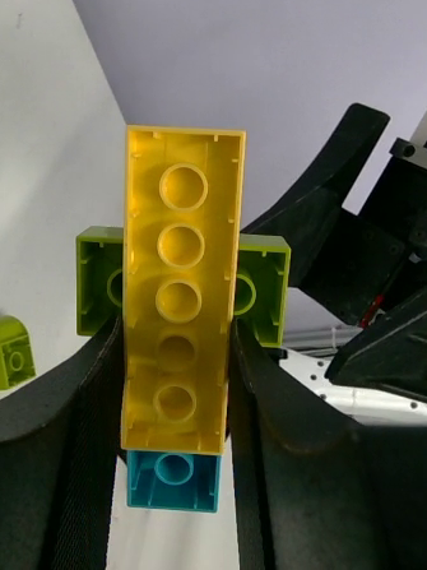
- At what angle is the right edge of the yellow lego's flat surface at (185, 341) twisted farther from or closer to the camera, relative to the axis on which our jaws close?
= Closer to the camera by 1°
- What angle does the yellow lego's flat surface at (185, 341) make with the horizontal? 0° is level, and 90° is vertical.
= 76°
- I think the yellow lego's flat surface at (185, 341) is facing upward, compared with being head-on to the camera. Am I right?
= No
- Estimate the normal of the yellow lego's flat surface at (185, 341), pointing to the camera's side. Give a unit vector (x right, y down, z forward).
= x=0.01, y=0.28, z=-0.96
